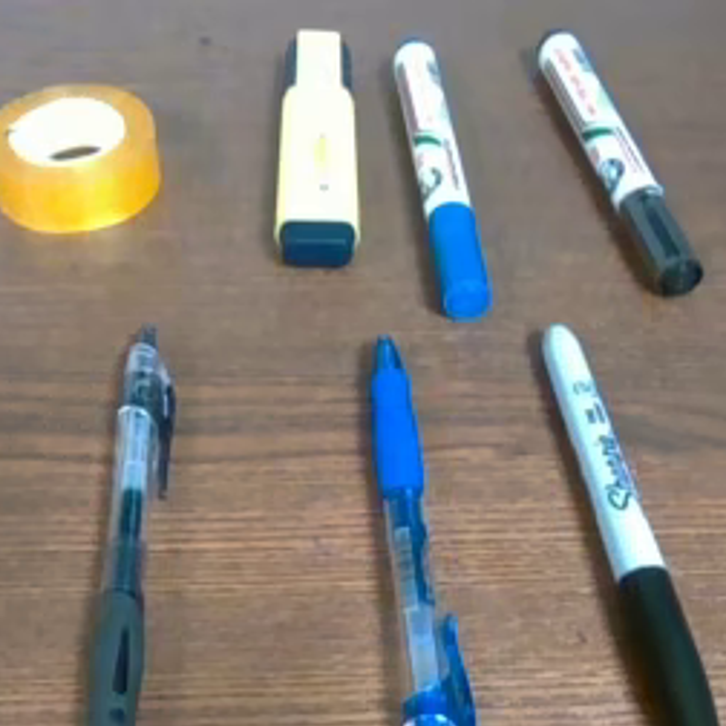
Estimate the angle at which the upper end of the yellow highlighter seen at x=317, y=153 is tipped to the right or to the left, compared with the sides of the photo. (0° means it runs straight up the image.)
Left by 1°

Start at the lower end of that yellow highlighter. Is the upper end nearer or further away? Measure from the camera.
Further away

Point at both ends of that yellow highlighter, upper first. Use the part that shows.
x=315, y=30 and x=319, y=266

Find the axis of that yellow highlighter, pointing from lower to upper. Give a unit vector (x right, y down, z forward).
(-0.04, -0.73, 0.68)

